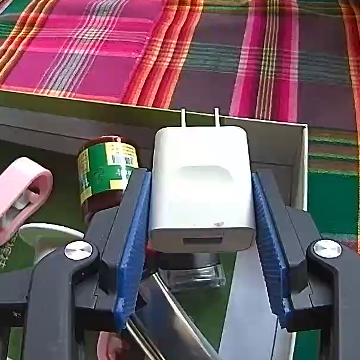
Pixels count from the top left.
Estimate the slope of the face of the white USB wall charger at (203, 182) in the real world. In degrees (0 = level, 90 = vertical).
4 degrees.
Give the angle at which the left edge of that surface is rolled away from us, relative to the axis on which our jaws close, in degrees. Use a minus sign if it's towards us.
0
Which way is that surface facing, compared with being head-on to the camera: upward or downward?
Up.
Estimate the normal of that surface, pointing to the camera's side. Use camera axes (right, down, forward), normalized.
x=-0.03, y=-0.49, z=-0.87
